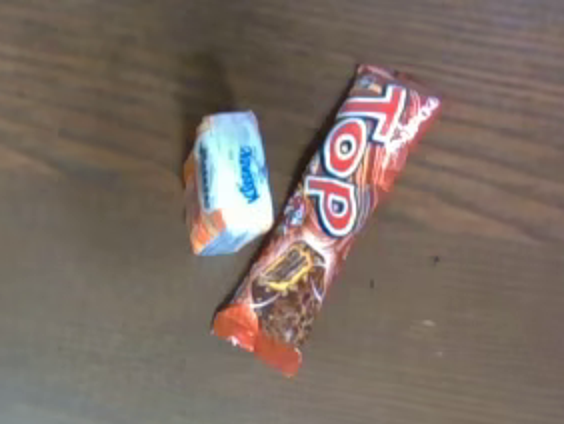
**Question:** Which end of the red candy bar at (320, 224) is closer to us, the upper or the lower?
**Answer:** The lower end

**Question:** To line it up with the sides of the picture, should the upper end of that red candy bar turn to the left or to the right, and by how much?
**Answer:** Turn it 31° to the left

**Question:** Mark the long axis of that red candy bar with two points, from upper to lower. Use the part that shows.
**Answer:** (410, 77) and (243, 351)

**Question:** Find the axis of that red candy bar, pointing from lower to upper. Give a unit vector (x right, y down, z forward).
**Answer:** (0.46, -0.80, 0.38)

